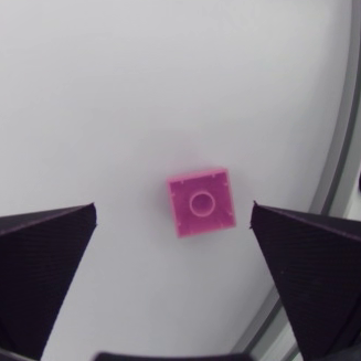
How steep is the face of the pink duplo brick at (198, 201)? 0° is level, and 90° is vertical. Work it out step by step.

Normal (right, down, forward): (0.25, -0.04, -0.97)
Up: (0.02, 0.13, -0.99)
Result: 17°.

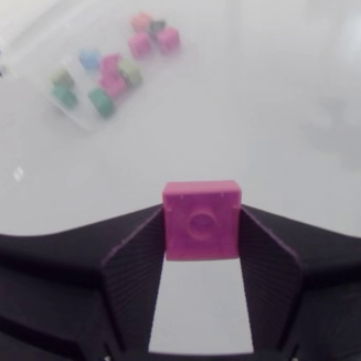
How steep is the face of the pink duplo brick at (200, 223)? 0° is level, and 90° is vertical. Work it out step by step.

Normal (right, down, forward): (-0.08, 0.21, -0.97)
Up: (-0.15, -0.32, -0.94)
Result: 31°.

